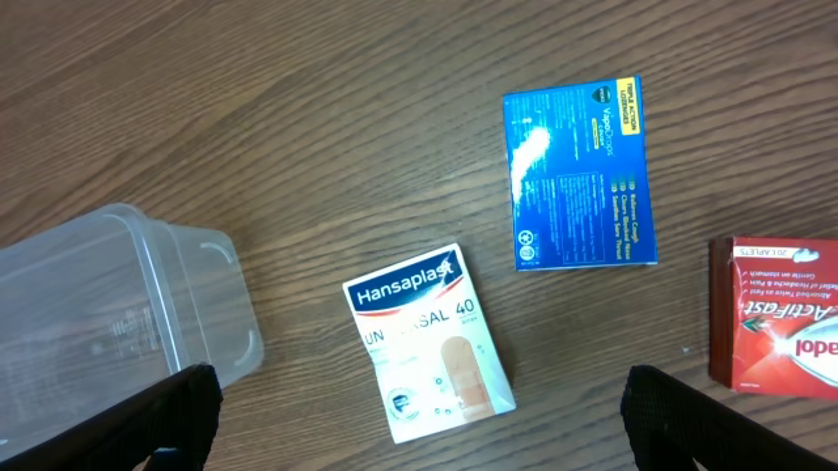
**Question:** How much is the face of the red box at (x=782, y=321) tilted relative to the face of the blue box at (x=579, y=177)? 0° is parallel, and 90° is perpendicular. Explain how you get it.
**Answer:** Normal (right, down, forward): [-0.22, -0.01, -0.98]
Other normal: [-0.21, -0.02, -0.98]
Result: 1°

